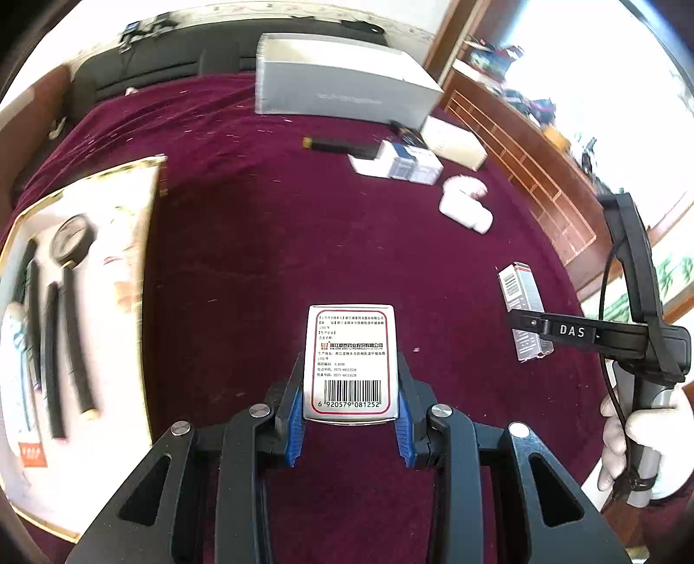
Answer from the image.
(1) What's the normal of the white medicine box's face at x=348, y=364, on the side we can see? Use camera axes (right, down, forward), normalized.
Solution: [0.01, -0.55, -0.83]
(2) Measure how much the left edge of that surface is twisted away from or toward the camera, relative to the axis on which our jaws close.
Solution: 0°
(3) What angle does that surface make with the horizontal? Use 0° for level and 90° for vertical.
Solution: 14°
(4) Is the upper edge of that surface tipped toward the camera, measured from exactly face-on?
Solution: No
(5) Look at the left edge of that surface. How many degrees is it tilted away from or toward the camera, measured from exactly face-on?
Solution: 1° toward
